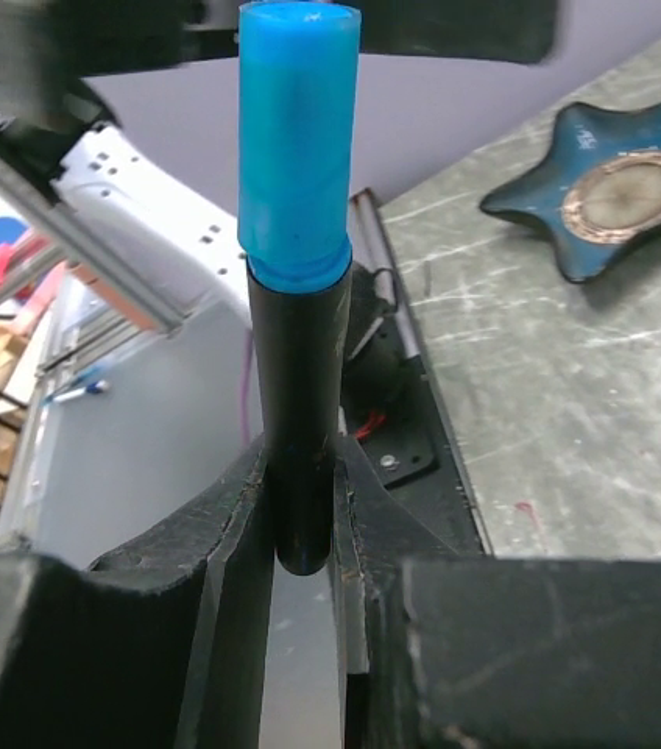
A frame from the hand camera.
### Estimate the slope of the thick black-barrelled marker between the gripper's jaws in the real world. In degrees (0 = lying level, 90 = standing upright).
56 degrees.

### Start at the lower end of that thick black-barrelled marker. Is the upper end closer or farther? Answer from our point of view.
Closer.

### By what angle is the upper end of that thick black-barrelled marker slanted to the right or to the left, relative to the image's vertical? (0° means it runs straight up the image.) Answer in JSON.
{"direction": "left", "degrees": 1}

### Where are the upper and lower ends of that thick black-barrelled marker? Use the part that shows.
(294, 2) and (306, 573)

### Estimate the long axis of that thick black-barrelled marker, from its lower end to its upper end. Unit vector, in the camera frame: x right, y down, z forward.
[0.01, -0.78, -0.63]

